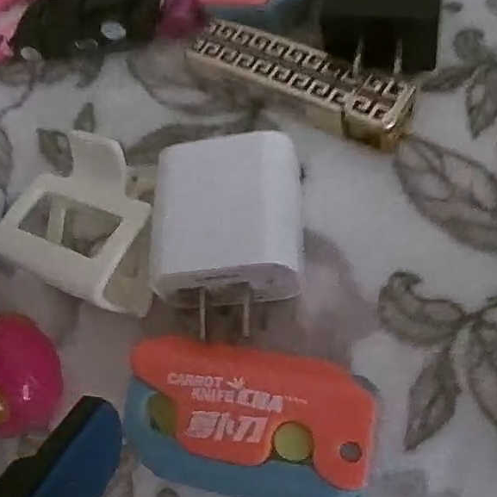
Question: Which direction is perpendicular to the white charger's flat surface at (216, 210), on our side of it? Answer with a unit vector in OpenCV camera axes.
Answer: (-0.26, -0.36, -0.90)

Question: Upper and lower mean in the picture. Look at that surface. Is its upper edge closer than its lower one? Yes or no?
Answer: No.

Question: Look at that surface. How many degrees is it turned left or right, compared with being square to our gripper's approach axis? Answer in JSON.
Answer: {"direction": "left", "degrees": 8}

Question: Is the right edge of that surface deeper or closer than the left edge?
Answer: Closer.

